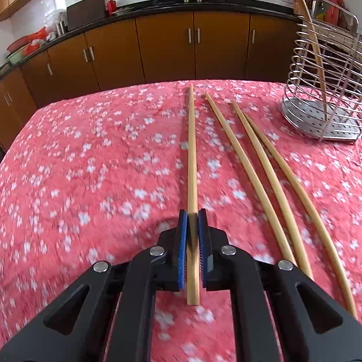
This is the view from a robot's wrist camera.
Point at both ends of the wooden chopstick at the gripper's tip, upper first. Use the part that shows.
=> (191,83) and (194,305)
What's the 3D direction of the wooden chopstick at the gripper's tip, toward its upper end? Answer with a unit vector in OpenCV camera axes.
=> [0.03, -0.82, 0.58]
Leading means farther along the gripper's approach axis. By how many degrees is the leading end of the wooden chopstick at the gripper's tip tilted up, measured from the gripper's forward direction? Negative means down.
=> 36
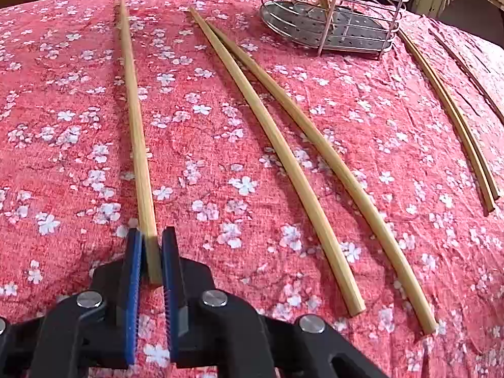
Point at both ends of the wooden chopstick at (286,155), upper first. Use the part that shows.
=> (190,8) and (358,314)
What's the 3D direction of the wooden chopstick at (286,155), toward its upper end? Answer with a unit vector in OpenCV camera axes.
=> [-0.36, -0.81, 0.46]
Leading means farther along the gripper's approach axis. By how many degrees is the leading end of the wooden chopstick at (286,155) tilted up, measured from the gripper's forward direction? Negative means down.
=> 36
